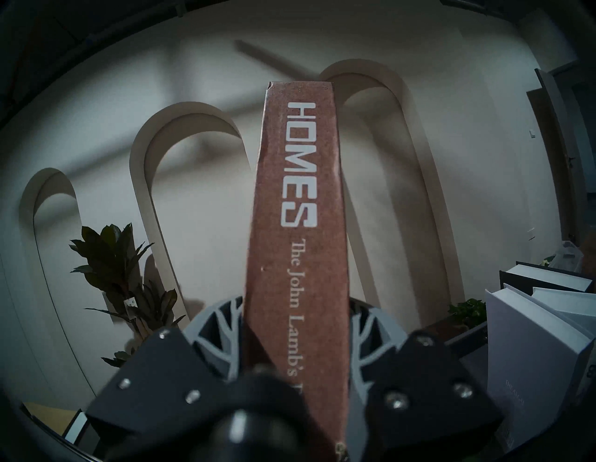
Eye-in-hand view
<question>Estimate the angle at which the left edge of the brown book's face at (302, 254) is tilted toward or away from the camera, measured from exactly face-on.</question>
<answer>2° toward the camera</answer>
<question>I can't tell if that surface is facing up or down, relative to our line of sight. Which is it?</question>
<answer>Up</answer>
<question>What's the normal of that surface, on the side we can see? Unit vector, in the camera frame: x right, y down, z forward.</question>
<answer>x=0.02, y=-0.37, z=-0.93</answer>
